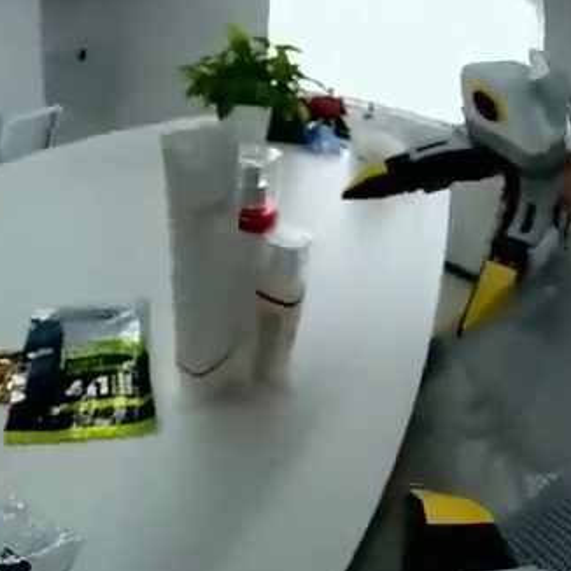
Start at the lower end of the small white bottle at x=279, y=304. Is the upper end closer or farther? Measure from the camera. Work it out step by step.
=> Ends: upper x=292, y=227; lower x=264, y=382
Axis, lower to upper (right, down, forward): [0.16, -0.86, -0.48]
Result: closer
